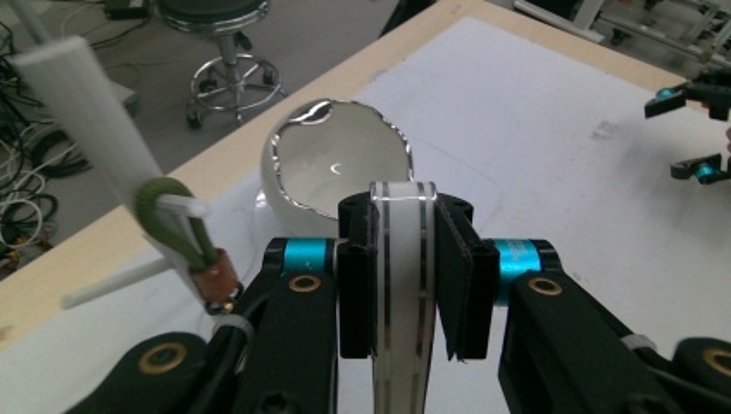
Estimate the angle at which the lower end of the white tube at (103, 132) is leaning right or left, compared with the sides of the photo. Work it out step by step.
Ends: lower (151, 205); upper (43, 44)
Result: right by 34 degrees

